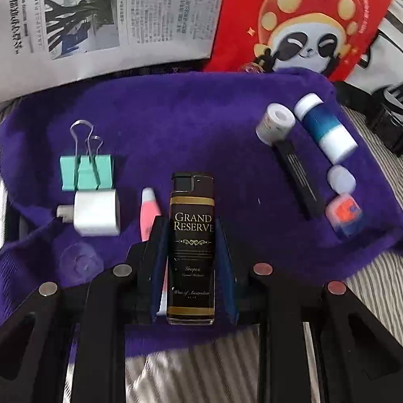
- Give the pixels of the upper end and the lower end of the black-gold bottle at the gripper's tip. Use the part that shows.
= (x=191, y=172) and (x=190, y=324)
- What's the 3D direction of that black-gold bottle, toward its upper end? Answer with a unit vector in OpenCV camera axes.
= [-0.01, -0.96, 0.27]
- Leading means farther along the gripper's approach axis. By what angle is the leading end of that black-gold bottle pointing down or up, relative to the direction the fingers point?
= 50° up
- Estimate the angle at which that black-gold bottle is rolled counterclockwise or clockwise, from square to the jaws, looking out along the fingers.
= 0°
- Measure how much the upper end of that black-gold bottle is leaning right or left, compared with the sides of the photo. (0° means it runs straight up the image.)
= 0°
